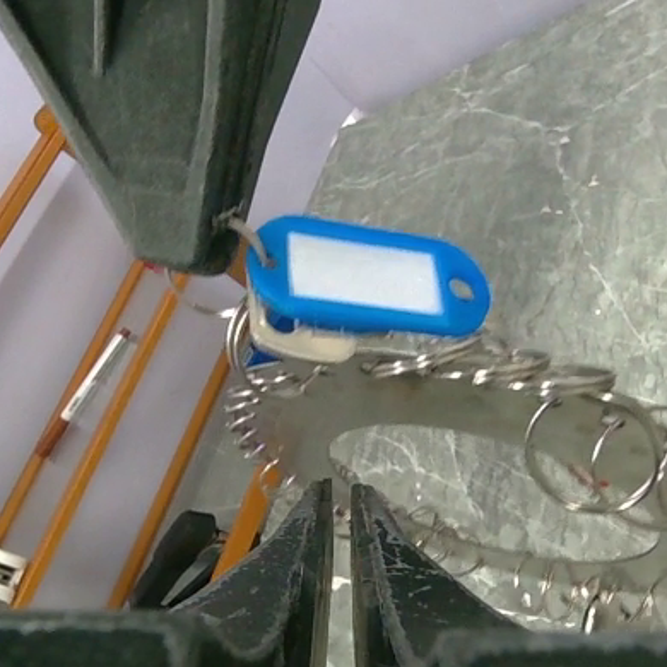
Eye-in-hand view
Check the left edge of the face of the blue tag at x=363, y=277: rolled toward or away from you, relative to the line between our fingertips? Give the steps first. Normal (right, down, forward): x=0.23, y=-0.48, z=-0.85
Line between the fingertips: x=1.00, y=0.00, z=-0.04
Result: toward
